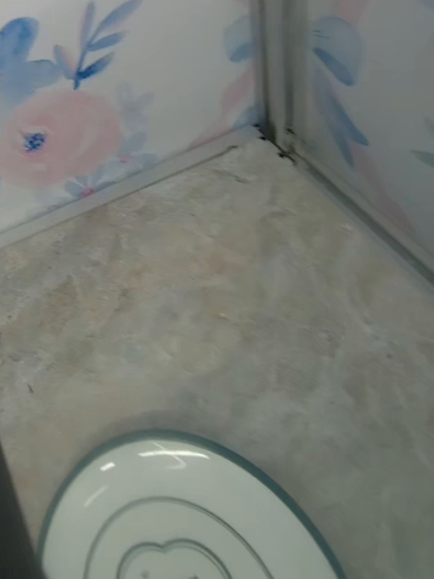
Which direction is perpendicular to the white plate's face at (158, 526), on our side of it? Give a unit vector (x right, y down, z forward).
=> (-0.07, -0.48, -0.87)
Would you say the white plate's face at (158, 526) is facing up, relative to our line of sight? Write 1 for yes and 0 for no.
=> 1
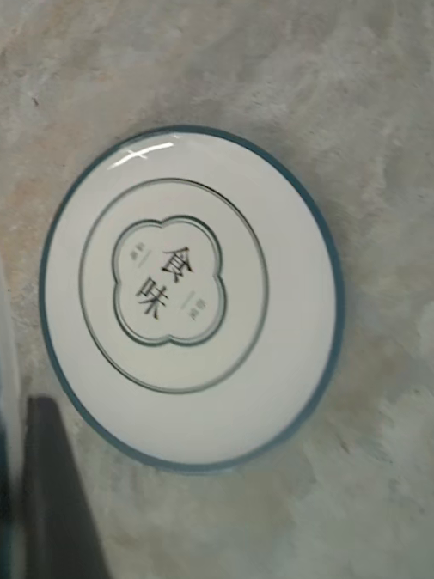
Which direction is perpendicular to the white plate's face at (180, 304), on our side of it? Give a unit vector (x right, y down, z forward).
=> (-0.30, -0.11, -0.95)
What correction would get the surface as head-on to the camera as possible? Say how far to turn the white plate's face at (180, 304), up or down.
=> Turn it 6° down
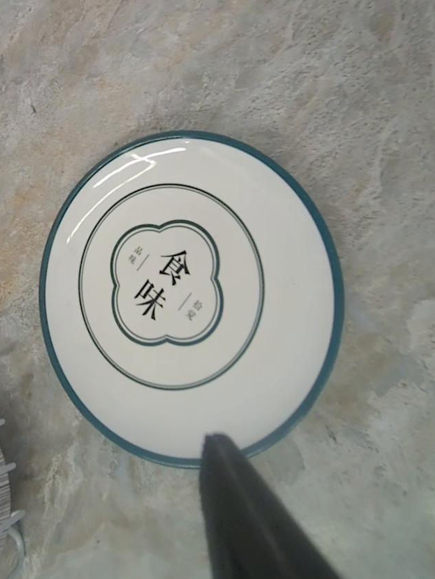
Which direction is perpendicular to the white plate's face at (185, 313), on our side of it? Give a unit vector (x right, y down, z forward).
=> (-0.22, -0.09, -0.97)
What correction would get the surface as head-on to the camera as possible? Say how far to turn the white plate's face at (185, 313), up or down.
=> Turn it 3° down
